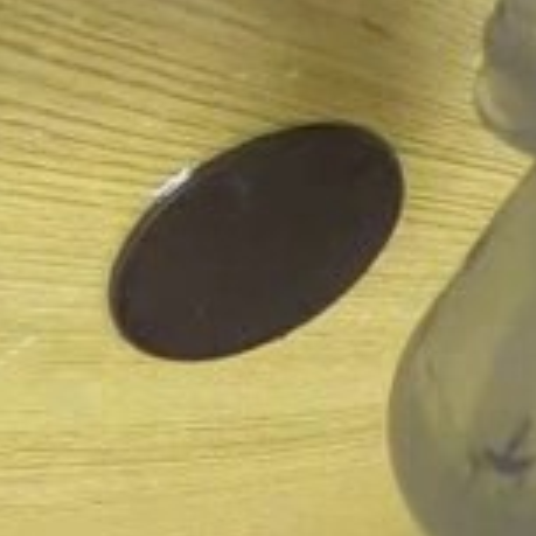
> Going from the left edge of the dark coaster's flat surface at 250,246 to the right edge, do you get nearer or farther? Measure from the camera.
farther
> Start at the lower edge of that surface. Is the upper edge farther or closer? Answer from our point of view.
closer
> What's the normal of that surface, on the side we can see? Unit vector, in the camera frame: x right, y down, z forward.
(0.48, 0.67, -0.57)
